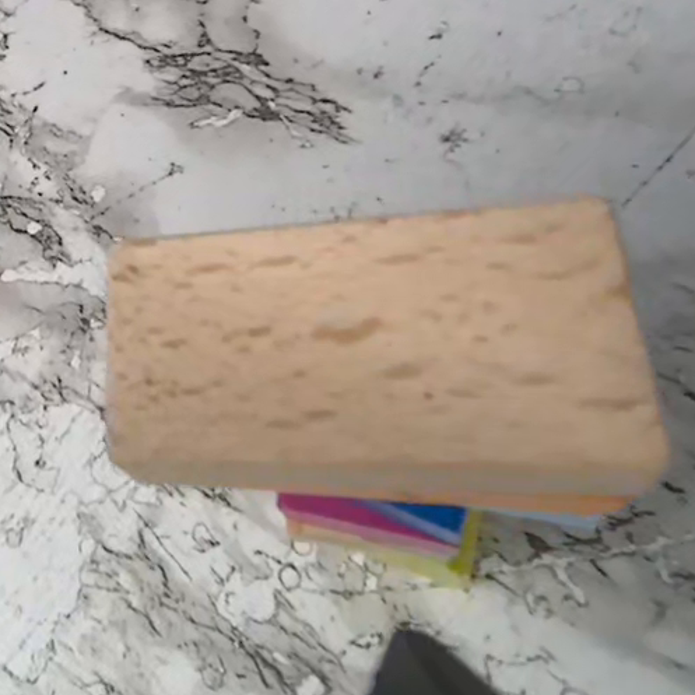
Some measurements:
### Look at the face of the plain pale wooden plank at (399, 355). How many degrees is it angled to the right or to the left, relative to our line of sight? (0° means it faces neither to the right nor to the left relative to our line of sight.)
to the left by 2°

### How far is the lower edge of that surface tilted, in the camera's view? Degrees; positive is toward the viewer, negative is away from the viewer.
16

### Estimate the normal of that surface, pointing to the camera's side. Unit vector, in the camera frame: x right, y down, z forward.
(-0.07, -0.28, -0.96)

